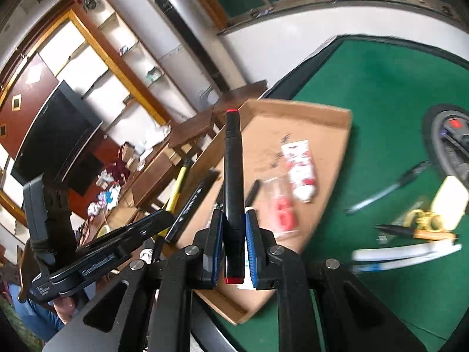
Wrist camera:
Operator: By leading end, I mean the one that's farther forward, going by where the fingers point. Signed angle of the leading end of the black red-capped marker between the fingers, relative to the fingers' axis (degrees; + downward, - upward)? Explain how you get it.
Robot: Ends: upper 232,109; lower 234,284
Axis, lower to upper (right, down, forward): (-0.01, -0.91, 0.41)
Fingers: (0.00, -0.30, 0.95)
Result: -48
